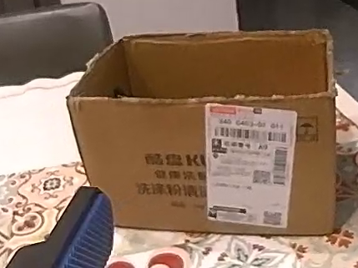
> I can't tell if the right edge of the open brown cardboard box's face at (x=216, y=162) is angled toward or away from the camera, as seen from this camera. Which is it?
toward the camera
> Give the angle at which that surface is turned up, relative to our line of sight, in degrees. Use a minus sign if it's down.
-37
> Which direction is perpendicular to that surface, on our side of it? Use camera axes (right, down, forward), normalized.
(-0.24, 0.54, -0.80)
